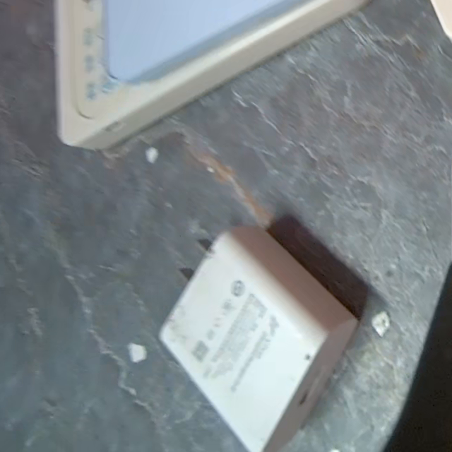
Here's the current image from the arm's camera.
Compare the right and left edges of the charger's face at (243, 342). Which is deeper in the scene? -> the left edge
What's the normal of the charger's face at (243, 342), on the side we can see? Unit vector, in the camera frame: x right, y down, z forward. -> [-0.65, -0.01, -0.76]
